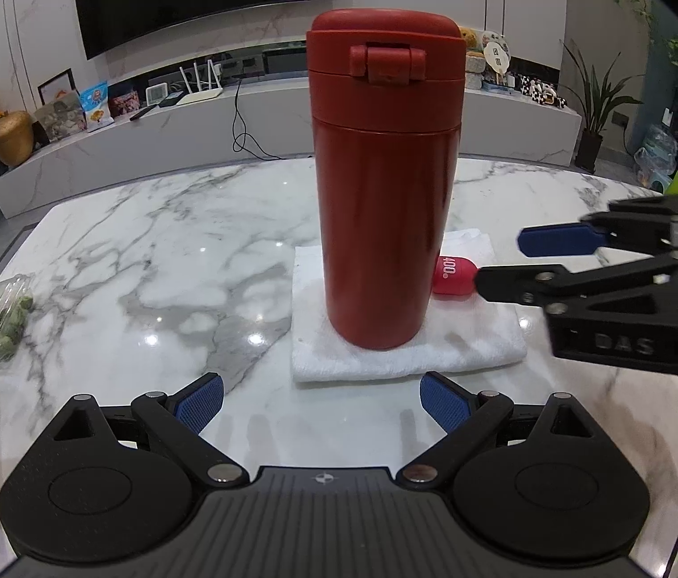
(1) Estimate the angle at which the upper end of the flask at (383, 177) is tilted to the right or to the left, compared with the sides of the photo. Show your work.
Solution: Ends: upper (382, 8); lower (372, 350)
Result: 2° to the right
